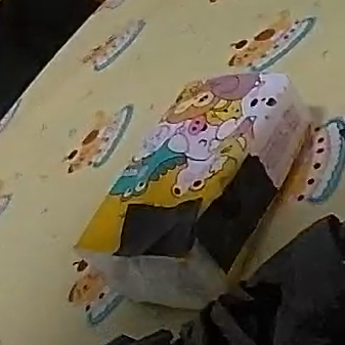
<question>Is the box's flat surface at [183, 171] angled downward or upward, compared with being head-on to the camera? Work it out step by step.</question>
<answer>Normal (right, down, forward): (-0.48, -0.67, -0.57)
Result: upward</answer>
